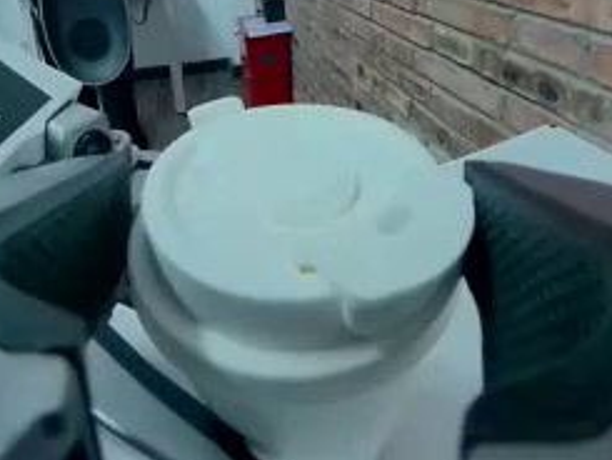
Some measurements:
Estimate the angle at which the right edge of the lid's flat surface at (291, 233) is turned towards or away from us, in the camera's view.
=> 0°
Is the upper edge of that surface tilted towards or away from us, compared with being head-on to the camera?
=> away from us
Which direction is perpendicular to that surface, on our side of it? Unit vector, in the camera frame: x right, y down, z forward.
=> [0.02, -0.38, -0.92]
